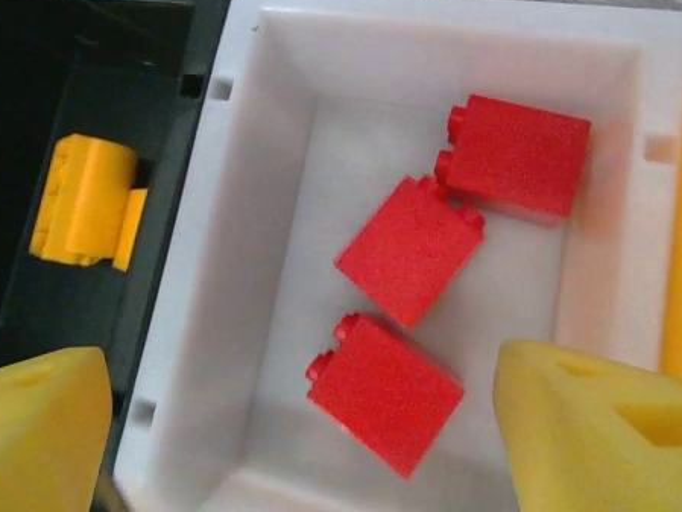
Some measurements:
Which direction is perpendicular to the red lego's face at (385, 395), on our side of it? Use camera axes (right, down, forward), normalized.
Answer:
x=-0.20, y=-0.05, z=-0.98
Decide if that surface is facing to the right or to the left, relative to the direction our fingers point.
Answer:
to the left
